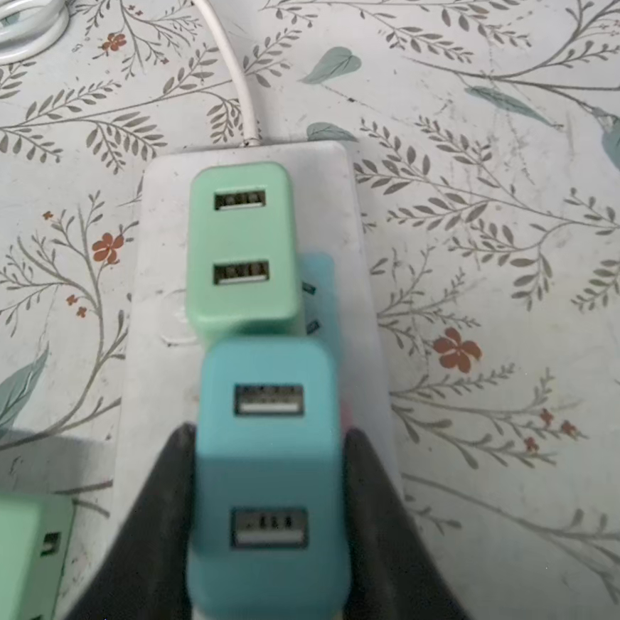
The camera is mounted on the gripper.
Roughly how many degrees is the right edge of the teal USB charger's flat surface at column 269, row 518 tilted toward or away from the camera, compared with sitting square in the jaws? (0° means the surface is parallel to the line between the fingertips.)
2° toward

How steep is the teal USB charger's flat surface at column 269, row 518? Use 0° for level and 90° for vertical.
7°

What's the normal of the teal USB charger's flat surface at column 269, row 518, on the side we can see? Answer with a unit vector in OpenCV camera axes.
x=0.04, y=-0.19, z=-0.98

